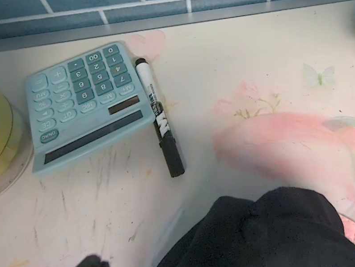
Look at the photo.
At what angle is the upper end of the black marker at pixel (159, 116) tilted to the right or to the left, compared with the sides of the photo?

left by 17 deg

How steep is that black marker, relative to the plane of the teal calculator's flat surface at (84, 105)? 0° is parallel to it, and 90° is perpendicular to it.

10 deg

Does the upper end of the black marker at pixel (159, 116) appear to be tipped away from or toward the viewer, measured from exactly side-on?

away

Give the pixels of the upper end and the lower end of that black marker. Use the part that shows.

(140, 57) and (178, 176)

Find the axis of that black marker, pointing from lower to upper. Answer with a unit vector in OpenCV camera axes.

(-0.32, -0.86, 0.39)

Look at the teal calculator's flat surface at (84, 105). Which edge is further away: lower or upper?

upper

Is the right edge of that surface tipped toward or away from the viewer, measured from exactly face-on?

toward

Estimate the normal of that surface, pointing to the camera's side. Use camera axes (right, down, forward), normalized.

(-0.16, -0.53, -0.83)

